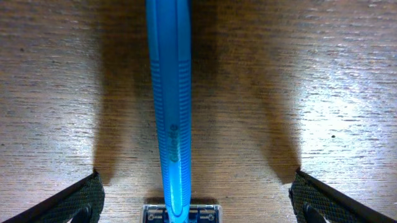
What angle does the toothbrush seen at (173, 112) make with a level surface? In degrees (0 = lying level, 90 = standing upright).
5 degrees
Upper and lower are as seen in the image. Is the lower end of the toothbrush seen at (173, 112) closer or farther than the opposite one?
farther
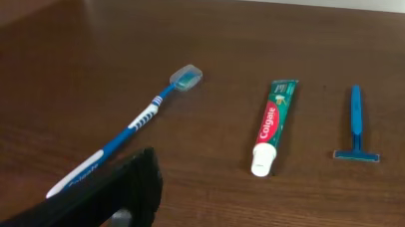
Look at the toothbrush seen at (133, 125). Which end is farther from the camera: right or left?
the right end
